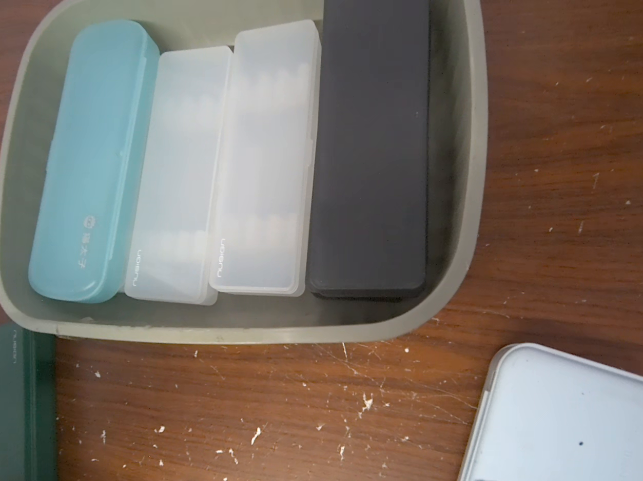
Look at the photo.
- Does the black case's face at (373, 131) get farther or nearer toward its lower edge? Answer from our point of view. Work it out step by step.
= Normal (right, down, forward): [-0.29, -0.27, -0.92]
Result: Nearer
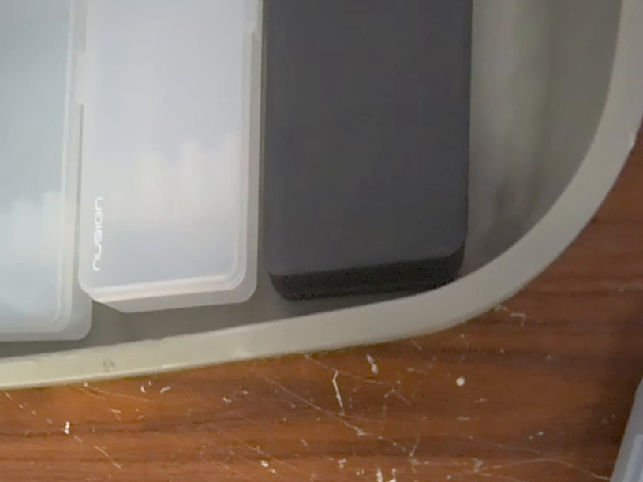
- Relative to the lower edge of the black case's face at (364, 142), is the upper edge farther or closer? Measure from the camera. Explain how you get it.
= Normal (right, down, forward): [-0.18, -0.34, -0.92]
Result: Farther
